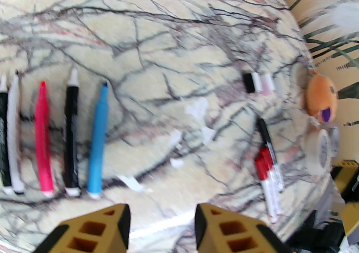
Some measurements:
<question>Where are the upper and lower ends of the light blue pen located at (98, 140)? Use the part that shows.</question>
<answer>(106, 82) and (94, 199)</answer>
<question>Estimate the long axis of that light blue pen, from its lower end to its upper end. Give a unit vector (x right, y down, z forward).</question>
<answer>(0.05, -0.98, 0.19)</answer>
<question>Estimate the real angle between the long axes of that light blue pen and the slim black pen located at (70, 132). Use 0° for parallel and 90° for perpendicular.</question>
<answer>7 degrees</answer>
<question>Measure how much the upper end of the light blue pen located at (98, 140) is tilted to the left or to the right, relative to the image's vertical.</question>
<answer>to the right by 6 degrees</answer>
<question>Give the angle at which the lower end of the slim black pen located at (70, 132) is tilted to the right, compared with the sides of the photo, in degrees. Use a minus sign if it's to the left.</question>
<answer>-1</answer>
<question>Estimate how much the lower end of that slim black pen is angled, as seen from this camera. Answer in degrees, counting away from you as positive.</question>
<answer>-5</answer>
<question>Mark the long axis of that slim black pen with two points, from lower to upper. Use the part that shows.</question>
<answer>(72, 196) and (75, 68)</answer>
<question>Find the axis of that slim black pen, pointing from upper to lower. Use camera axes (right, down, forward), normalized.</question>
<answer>(0.03, 0.99, -0.11)</answer>
